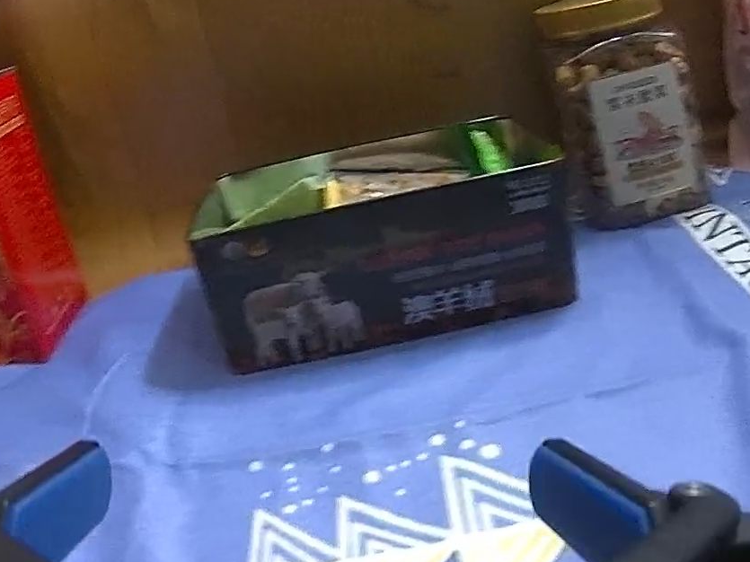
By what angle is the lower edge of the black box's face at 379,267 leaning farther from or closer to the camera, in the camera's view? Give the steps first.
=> Normal (right, down, forward): x=0.09, y=0.41, z=-0.91
Result: Farther by 23 degrees
